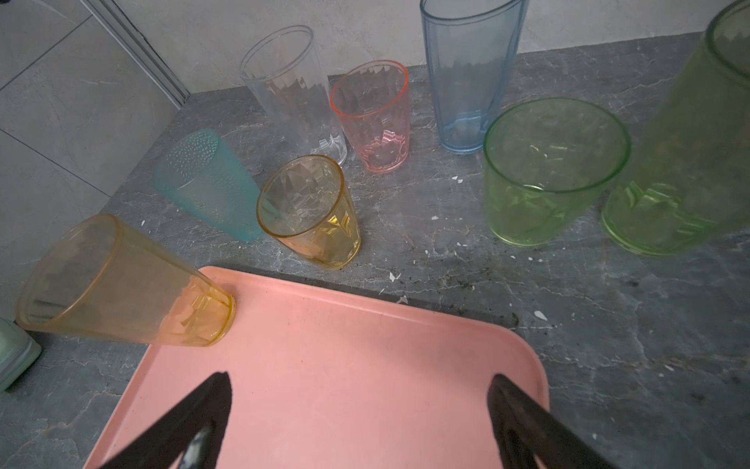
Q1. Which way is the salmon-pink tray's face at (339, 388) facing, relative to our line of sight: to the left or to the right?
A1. to the left

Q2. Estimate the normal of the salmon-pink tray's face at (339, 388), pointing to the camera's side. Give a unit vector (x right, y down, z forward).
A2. [-0.24, -0.49, -0.84]

